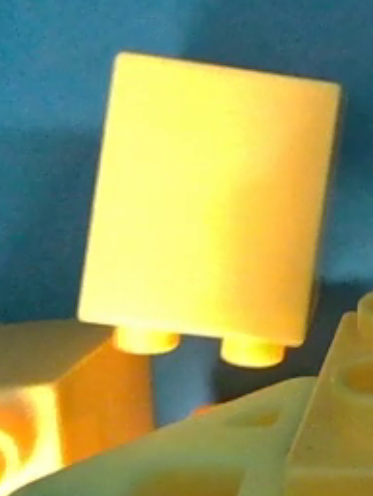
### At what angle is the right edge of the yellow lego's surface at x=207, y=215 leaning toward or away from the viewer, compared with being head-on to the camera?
13 degrees toward the viewer

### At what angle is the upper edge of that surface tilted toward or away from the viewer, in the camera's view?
6 degrees toward the viewer

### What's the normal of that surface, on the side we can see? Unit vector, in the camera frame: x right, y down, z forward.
x=-0.24, y=0.15, z=-0.96

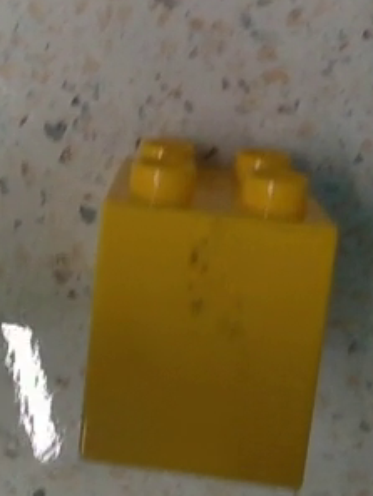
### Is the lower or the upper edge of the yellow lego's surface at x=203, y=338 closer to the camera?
The upper edge

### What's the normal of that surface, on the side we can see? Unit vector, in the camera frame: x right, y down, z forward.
x=0.00, y=0.31, z=-0.95

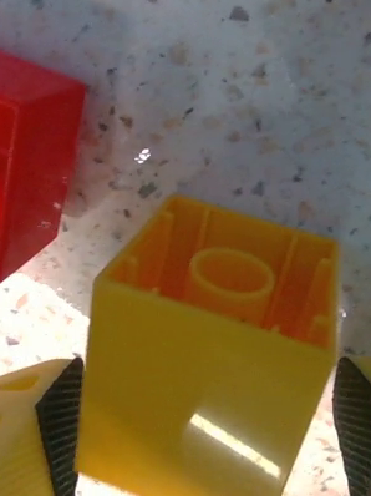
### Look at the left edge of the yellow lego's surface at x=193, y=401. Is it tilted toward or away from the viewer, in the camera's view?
Away from the viewer

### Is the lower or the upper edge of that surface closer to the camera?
The upper edge

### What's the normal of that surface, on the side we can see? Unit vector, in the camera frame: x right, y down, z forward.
x=-0.29, y=0.42, z=-0.86

